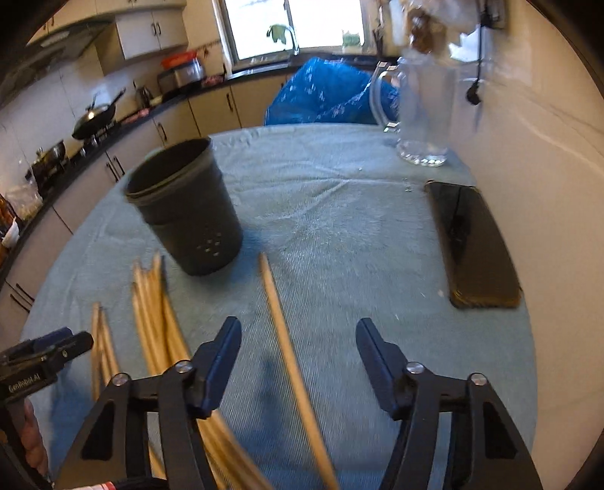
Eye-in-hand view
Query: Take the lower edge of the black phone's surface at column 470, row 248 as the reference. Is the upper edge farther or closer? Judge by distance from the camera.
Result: farther
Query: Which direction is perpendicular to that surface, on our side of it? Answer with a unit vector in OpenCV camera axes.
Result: x=-0.18, y=-0.66, z=-0.73
